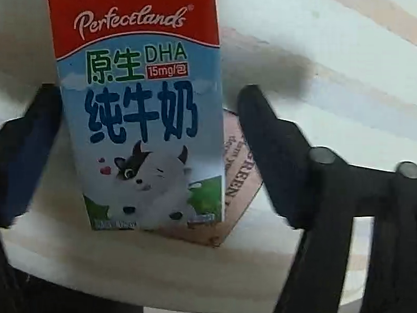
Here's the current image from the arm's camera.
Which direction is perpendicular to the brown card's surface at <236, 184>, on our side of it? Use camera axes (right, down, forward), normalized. (0.13, 0.48, -0.87)
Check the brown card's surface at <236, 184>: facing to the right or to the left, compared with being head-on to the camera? to the right
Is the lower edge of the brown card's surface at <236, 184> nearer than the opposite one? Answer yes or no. no
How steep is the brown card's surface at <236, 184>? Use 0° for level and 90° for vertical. 3 degrees
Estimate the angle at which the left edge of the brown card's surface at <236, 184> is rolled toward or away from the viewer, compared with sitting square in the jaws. 3 degrees away from the viewer
